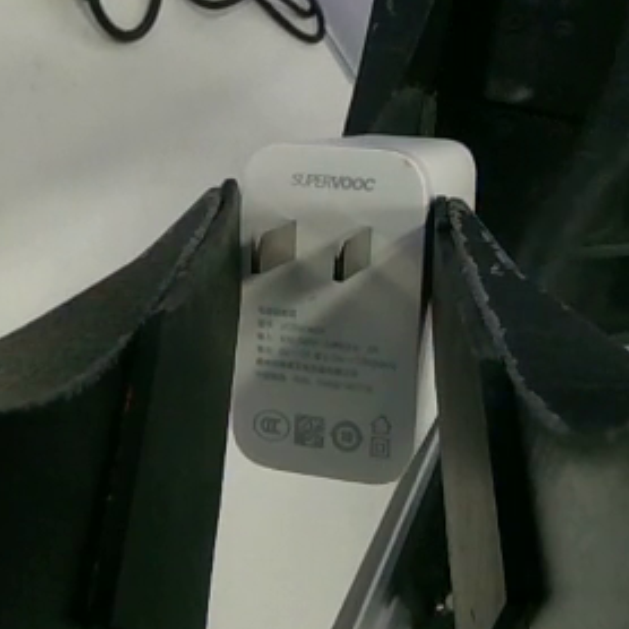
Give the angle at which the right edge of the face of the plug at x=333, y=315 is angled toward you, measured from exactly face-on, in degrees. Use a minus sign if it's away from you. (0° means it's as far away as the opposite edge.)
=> 11
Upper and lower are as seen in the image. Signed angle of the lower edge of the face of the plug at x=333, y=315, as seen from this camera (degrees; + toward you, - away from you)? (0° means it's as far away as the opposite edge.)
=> -15
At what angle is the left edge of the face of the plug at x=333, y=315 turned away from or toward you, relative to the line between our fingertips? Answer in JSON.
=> {"direction": "away", "degrees": 7}
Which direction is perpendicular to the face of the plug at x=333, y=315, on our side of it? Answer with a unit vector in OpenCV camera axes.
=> x=-0.20, y=0.25, z=-0.95
